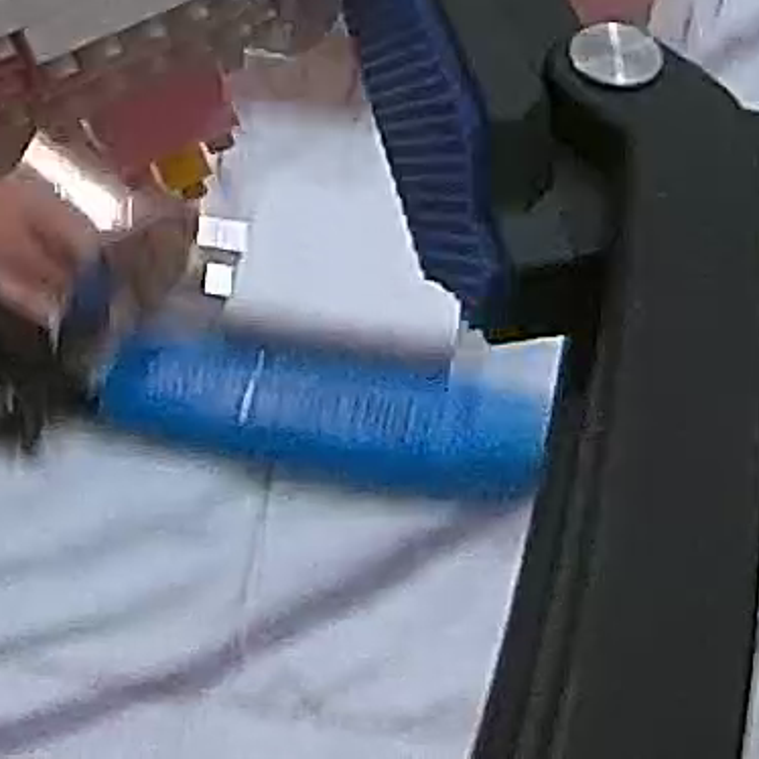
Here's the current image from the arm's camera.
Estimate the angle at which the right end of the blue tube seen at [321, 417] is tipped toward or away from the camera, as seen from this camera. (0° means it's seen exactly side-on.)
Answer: Toward the camera by 6 deg
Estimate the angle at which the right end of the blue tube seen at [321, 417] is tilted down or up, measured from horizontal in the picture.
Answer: Down by 11 deg
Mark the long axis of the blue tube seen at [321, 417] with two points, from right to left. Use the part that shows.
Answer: [544, 451] and [101, 365]
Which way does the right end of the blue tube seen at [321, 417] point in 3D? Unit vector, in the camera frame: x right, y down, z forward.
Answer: x=0.97, y=0.22, z=-0.08
